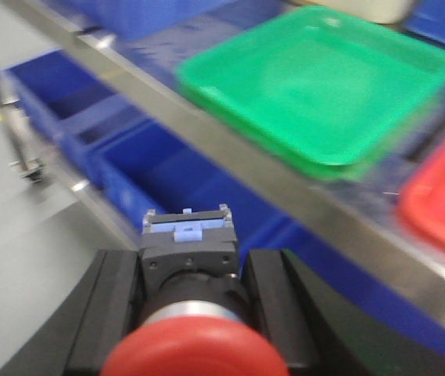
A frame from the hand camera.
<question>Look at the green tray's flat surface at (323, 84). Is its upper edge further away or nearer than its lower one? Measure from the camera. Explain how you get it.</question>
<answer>Normal (right, down, forward): x=0.06, y=-0.67, z=-0.74
Result: Further away</answer>
